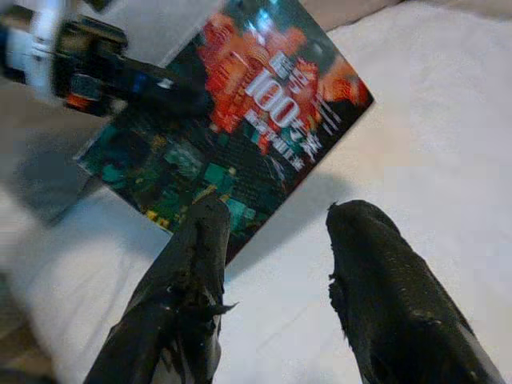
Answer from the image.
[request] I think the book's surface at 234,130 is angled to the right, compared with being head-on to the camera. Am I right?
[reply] Yes.
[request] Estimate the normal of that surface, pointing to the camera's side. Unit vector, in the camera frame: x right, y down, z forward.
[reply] [0.22, 0.19, -0.96]
